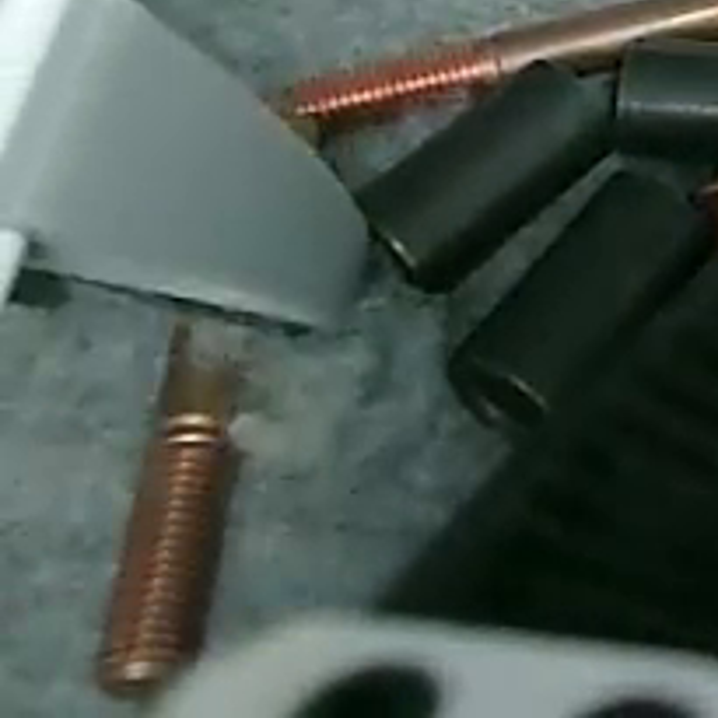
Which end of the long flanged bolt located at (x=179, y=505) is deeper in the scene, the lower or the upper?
the upper end

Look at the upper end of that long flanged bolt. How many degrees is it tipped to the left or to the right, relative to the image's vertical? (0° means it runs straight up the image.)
11 degrees to the right

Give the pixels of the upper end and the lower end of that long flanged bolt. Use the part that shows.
(x=214, y=325) and (x=146, y=695)

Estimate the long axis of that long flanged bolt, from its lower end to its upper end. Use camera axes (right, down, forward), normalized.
(0.07, -0.90, 0.42)

